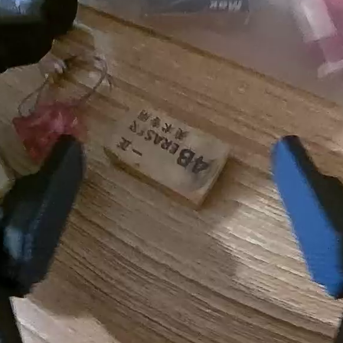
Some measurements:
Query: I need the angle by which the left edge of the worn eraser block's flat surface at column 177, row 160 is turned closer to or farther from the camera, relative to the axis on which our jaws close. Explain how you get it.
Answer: Normal (right, down, forward): (-0.10, -0.34, -0.94)
Line between the fingertips: (1.00, 0.00, -0.01)
Result: 6° farther
